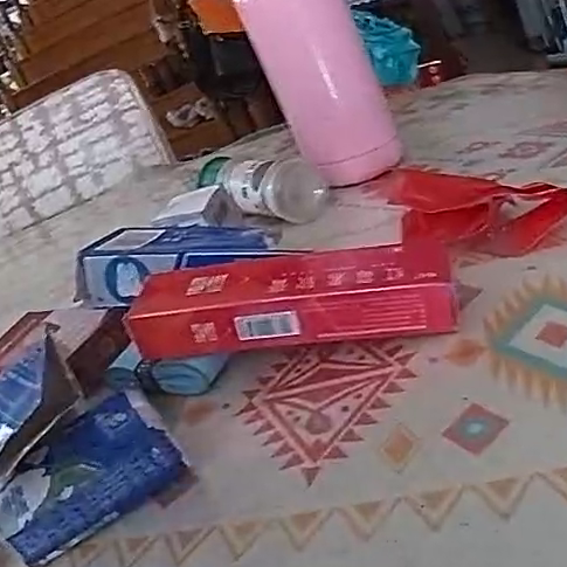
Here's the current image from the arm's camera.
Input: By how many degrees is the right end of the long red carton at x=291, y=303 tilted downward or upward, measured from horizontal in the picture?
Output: 7° up
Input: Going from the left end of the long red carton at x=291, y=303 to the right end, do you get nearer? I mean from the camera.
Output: Yes
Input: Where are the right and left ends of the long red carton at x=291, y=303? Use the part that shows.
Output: x=456, y=286 and x=127, y=325
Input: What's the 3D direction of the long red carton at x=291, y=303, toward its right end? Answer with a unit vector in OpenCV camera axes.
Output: (0.97, -0.13, -0.18)
